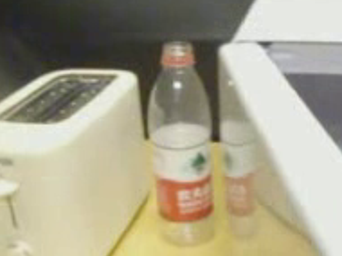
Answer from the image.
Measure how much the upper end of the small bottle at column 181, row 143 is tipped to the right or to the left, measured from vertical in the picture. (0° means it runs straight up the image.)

To the left by 4°.

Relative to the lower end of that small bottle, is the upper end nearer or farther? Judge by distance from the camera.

Nearer.

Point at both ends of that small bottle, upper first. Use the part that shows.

column 177, row 42 and column 189, row 244

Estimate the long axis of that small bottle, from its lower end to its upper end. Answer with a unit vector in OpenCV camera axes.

[-0.05, -0.98, -0.21]

